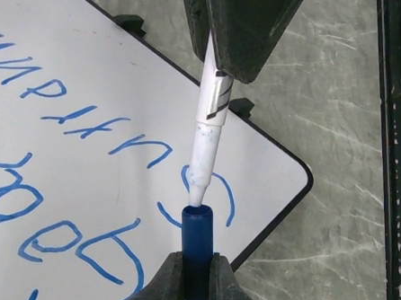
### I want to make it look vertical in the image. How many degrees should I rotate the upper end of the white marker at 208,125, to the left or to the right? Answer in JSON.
{"turn": "left", "degrees": 9}

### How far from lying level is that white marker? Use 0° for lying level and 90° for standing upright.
38 deg

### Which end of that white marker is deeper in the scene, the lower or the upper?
the lower end

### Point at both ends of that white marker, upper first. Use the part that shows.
222,36 and 195,206

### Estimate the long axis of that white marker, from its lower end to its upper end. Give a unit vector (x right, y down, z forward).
x=0.15, y=-0.95, z=-0.27

